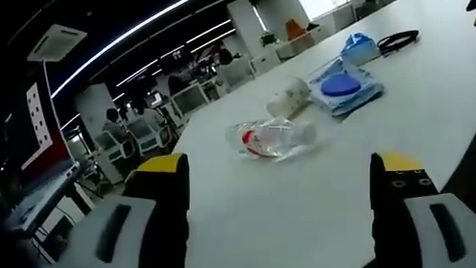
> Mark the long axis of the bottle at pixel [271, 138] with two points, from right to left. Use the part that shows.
[315, 134] and [227, 140]
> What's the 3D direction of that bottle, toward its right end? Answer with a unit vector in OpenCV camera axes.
x=0.72, y=-0.05, z=-0.69
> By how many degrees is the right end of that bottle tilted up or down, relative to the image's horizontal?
4 deg up
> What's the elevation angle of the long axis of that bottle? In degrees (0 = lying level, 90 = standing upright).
6 deg
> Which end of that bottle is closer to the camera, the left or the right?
right
